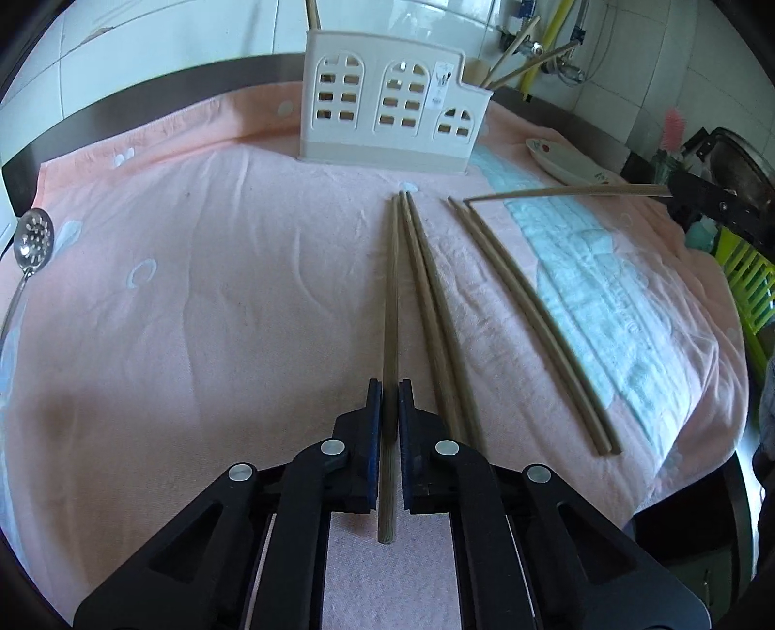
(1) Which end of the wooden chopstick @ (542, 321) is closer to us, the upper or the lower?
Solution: The lower end.
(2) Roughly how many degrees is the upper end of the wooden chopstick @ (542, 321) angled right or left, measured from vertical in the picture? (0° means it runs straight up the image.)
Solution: Left by 32°.
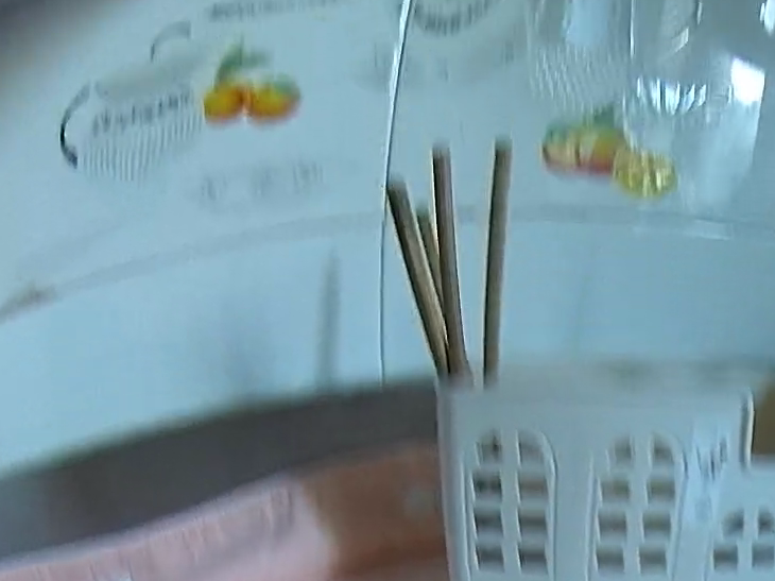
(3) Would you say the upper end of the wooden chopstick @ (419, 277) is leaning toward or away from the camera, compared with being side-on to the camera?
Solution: Toward the camera.
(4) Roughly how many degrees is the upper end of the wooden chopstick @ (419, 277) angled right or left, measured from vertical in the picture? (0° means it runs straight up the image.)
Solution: Left by 16°.
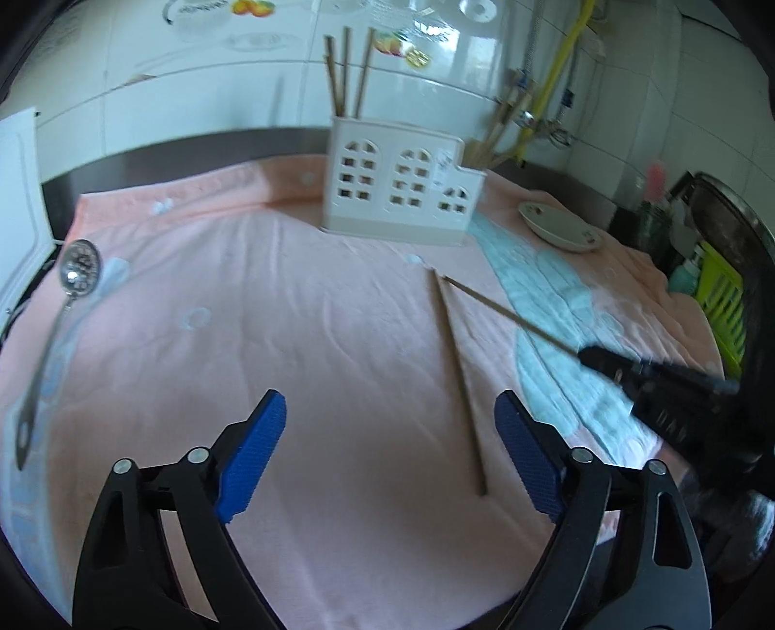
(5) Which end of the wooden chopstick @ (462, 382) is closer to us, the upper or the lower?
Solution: The lower end.
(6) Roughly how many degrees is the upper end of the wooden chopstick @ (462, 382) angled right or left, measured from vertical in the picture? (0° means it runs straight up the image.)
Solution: Left by 12°.
